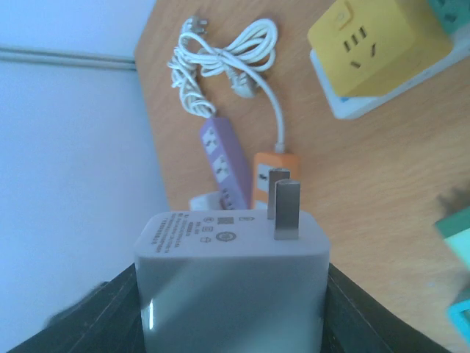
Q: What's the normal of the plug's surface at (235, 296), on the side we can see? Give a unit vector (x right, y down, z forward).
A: (0.01, 0.24, -0.97)
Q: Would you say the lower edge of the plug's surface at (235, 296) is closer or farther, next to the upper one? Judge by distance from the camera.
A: farther
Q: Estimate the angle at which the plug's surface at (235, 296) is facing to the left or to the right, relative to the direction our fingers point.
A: 1° right
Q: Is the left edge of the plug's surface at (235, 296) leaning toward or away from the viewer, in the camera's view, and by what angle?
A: 1° toward
